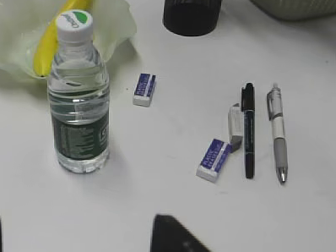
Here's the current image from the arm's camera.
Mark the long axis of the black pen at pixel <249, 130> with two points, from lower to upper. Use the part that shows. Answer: <250, 178> and <247, 83>
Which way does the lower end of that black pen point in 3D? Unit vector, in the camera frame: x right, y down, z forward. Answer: x=-0.09, y=0.74, z=-0.67
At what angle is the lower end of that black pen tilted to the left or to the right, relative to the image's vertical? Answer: 2 degrees to the right
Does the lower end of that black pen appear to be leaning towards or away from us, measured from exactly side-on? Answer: towards us
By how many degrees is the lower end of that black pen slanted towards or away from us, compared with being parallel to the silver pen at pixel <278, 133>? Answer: 2 degrees away from us
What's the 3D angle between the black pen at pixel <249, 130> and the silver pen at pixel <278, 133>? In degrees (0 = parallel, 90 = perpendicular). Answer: 3 degrees
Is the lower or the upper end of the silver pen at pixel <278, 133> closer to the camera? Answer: the lower end
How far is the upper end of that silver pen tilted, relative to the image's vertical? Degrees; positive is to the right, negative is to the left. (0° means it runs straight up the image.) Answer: -6
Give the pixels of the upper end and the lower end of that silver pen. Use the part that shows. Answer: <272, 83> and <283, 183>
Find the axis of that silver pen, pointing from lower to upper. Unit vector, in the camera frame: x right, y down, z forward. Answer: x=0.09, y=-0.71, z=0.70
